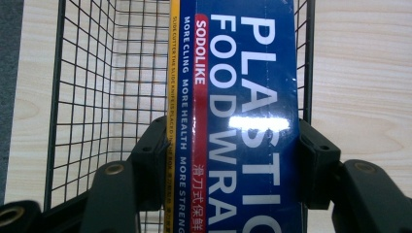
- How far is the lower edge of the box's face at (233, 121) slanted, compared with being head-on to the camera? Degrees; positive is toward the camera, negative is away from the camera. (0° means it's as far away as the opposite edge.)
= 5
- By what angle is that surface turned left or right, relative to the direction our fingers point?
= 4° right.
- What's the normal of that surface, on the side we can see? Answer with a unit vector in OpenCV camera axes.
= (0.06, -0.11, -0.99)
